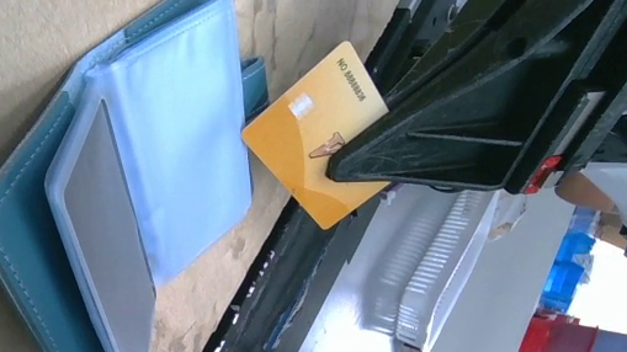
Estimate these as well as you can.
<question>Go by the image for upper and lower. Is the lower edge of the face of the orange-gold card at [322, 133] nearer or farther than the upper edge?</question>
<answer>Farther.</answer>
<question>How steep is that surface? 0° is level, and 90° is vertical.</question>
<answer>40°.</answer>
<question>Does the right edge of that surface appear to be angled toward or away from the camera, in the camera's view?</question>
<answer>Away.</answer>
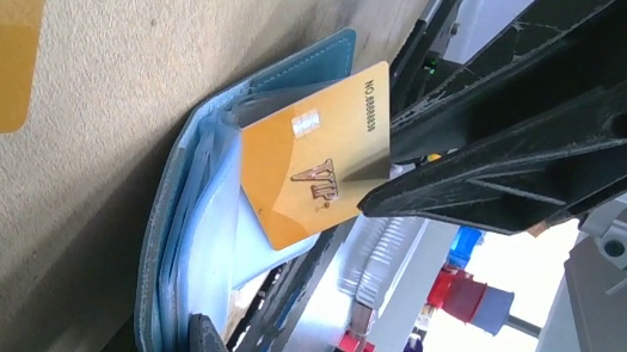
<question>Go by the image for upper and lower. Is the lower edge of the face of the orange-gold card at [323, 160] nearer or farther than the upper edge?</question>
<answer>Farther.</answer>
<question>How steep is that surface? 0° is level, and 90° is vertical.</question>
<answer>35°.</answer>
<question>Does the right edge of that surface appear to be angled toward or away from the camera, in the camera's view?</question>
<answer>Away.</answer>
